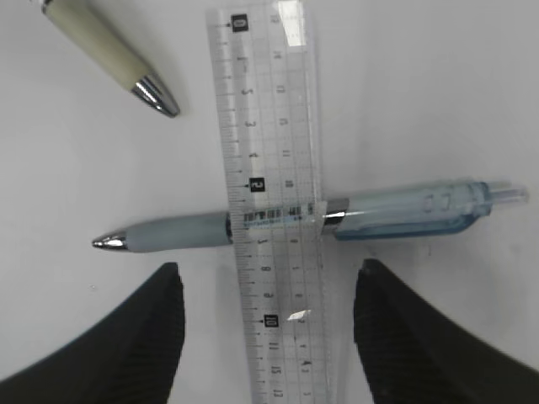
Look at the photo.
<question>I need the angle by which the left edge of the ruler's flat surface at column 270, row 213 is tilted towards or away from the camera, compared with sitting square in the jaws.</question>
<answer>Away by 6 degrees.</answer>
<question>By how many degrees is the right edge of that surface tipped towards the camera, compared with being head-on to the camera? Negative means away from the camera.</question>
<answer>5</answer>
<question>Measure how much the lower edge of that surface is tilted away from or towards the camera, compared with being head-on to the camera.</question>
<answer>Away by 17 degrees.</answer>
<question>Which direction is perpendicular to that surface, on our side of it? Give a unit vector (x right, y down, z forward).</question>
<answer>[-0.08, 0.27, -0.96]</answer>
